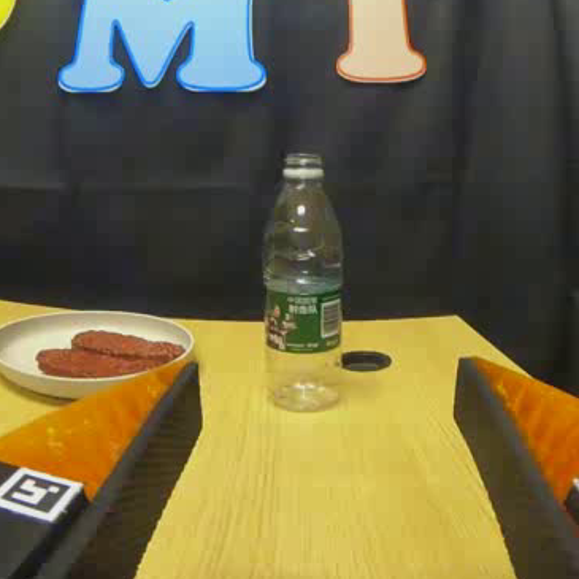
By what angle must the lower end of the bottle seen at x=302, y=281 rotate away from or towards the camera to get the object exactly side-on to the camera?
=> turn it 11° towards the camera
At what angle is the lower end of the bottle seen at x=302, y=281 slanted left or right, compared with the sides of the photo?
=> 1° right
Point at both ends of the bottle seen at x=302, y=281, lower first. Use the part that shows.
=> x=304, y=410 and x=302, y=153
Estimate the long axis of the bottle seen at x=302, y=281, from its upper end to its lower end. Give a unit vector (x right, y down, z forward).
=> (0.01, 0.98, 0.20)
